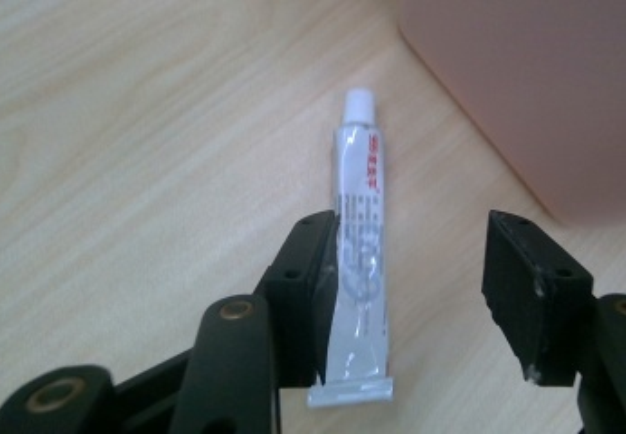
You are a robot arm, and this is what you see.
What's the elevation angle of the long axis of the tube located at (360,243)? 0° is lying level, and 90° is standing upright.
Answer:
5°
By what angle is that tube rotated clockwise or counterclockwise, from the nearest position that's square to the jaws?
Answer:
1° counterclockwise
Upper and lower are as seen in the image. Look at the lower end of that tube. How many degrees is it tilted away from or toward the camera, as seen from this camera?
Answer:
0°
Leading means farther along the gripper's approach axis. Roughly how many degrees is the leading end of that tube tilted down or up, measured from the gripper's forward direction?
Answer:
69° up
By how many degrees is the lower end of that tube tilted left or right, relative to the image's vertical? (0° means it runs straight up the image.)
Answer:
1° right
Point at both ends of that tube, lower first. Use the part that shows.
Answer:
(362,405) and (359,89)
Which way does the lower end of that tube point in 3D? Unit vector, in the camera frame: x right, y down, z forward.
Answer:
x=0.00, y=1.00, z=-0.07
